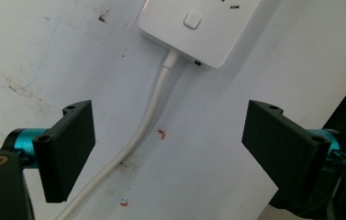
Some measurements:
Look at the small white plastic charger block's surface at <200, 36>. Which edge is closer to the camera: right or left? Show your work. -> Normal (right, down, forward): (0.07, 0.12, -0.99)
Result: left
